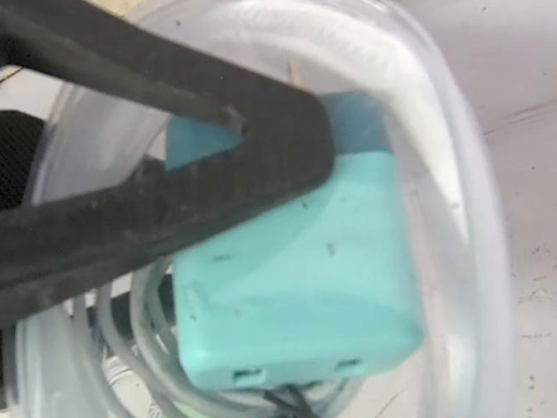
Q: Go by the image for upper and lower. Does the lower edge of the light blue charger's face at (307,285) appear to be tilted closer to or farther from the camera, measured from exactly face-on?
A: Closer.
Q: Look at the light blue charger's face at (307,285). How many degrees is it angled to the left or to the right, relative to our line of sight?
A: Right by 5°.
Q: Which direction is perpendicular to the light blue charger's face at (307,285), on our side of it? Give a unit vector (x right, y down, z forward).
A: [0.04, -0.33, -0.94]
